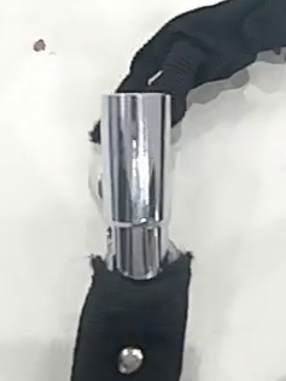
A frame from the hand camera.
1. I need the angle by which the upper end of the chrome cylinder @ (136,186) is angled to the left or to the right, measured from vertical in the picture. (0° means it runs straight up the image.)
1° left
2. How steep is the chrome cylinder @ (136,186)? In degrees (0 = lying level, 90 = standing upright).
20°
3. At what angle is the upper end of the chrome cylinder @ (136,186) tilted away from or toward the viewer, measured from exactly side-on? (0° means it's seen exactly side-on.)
1° away
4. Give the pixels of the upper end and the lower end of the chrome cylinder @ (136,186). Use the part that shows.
(135,93) and (138,279)
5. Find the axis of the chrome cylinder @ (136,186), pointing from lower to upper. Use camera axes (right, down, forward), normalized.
x=-0.01, y=-1.00, z=0.00
